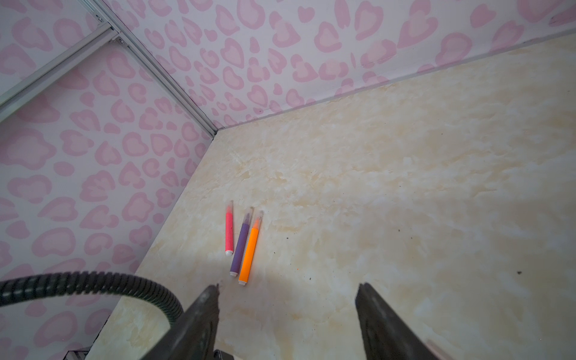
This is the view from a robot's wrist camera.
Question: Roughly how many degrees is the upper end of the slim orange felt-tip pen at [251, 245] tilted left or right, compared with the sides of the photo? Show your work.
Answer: Ends: upper [260, 210]; lower [241, 285]
Result: 14 degrees right.

